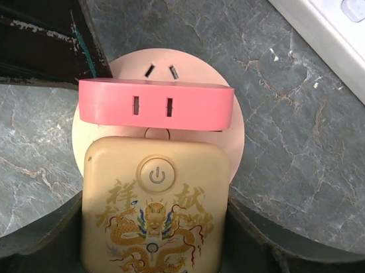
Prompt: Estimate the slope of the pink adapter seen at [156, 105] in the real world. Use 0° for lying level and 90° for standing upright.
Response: 0 deg

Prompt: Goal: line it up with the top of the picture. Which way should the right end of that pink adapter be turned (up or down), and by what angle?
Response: Turn it 3 deg up

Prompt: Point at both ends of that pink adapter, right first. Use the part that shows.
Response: [233, 109] and [78, 100]

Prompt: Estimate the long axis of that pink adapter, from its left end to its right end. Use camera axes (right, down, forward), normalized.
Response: (1.00, 0.07, 0.03)

